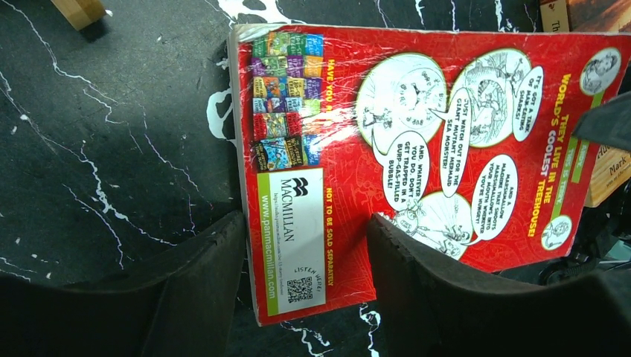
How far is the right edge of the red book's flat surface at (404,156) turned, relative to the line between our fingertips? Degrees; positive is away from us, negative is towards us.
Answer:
16
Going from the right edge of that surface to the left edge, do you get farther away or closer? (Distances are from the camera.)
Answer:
Closer
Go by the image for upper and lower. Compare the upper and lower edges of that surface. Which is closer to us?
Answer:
Upper
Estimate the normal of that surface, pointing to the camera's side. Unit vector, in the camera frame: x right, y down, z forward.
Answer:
(0.29, 0.28, -0.91)
